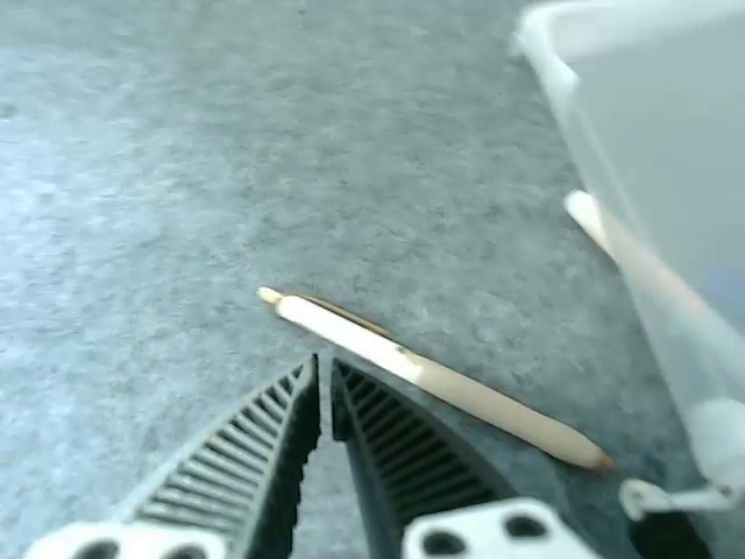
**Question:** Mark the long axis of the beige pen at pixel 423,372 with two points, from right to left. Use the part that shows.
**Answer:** 608,470 and 260,286

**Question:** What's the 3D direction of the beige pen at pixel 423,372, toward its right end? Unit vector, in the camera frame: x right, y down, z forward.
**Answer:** [0.84, 0.39, -0.38]

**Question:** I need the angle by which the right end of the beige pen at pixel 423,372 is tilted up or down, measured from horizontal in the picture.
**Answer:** Down by 28°

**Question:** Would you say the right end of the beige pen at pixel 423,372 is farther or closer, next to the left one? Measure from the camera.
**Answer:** Closer

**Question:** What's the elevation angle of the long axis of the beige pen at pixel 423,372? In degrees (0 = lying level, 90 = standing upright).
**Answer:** 0°

